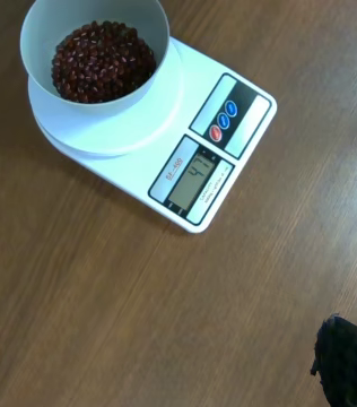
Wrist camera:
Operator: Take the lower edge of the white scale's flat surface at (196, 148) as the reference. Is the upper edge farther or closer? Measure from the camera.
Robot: farther
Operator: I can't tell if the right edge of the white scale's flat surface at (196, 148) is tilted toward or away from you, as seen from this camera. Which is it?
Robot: away from me
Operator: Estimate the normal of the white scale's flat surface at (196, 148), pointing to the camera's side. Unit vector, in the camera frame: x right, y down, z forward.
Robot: (0.15, -0.13, -0.98)
